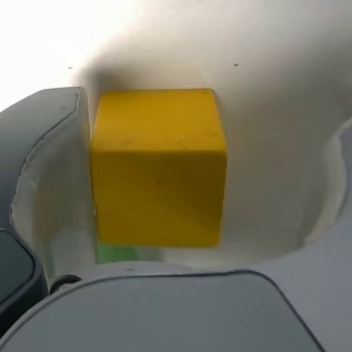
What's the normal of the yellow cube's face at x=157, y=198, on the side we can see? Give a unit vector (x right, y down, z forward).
(0.04, 0.52, -0.85)

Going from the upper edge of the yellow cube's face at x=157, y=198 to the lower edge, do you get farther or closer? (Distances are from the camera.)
farther

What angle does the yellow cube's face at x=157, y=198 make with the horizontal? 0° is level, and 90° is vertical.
6°

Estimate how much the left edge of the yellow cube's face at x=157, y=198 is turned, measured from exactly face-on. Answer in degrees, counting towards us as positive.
0

